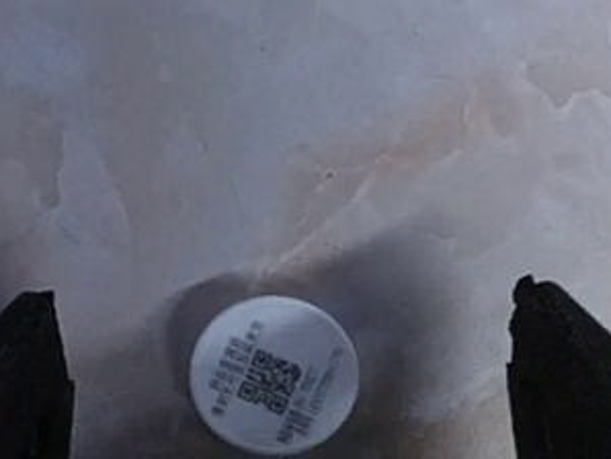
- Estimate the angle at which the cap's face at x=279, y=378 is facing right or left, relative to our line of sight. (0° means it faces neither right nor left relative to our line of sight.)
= 6 degrees right
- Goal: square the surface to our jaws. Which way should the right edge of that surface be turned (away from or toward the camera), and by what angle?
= turn it 7 degrees toward the camera
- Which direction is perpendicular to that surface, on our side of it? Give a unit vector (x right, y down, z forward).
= (0.14, -0.17, -0.98)
